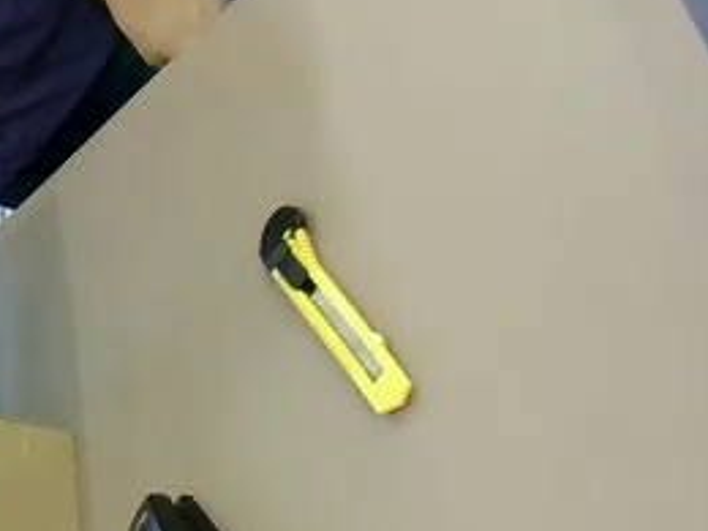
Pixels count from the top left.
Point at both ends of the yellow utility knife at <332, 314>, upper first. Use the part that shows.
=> <260, 223> and <400, 408>
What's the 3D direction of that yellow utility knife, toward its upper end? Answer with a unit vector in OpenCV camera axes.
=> x=-0.51, y=-0.59, z=0.62
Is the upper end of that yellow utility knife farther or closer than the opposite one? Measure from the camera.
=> Farther
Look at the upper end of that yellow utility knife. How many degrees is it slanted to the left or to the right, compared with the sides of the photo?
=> Left by 37 deg
